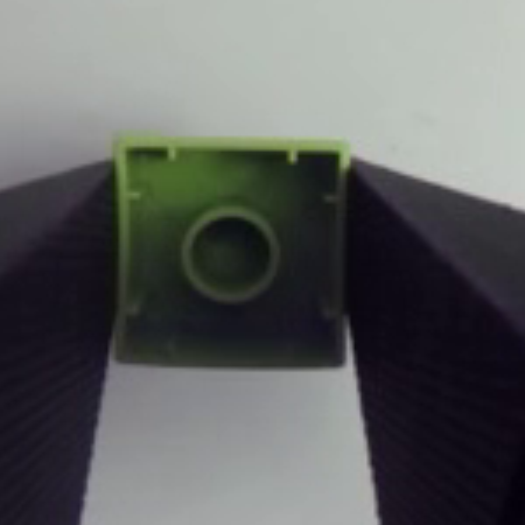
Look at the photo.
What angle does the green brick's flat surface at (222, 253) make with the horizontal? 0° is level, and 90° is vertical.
14°
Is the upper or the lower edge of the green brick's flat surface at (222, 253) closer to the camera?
upper
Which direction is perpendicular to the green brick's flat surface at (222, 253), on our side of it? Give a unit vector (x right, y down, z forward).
x=0.02, y=0.30, z=-0.95
